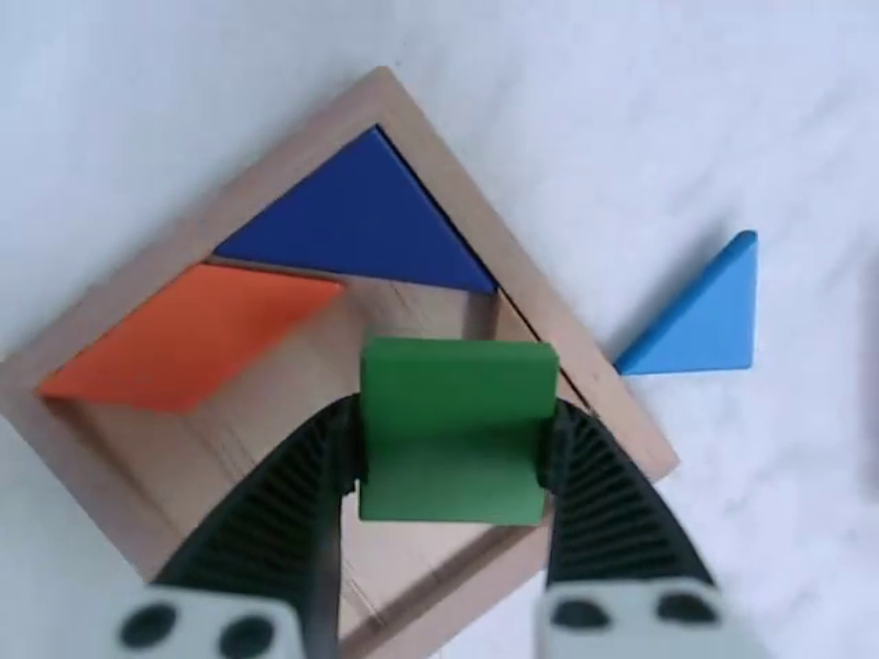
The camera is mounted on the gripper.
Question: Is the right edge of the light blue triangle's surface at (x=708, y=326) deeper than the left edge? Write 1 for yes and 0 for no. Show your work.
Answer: Normal (right, down, forward): x=0.15, y=0.16, z=-0.98
Result: 1

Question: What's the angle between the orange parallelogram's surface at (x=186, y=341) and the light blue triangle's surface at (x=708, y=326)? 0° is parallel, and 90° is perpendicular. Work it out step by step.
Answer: Normal (right, down, forward): x=0.13, y=0.16, z=-0.98
Other normal: x=0.15, y=0.16, z=-0.98
Result: 1°

